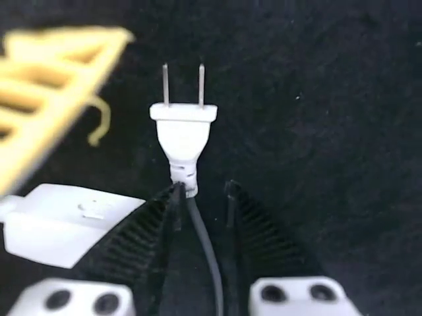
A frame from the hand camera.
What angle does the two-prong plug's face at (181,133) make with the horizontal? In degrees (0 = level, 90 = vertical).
4 degrees
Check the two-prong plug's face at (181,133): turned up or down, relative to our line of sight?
Down
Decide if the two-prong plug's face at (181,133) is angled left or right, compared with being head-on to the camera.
Left
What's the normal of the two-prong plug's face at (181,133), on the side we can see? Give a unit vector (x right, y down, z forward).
x=-0.10, y=0.40, z=-0.91
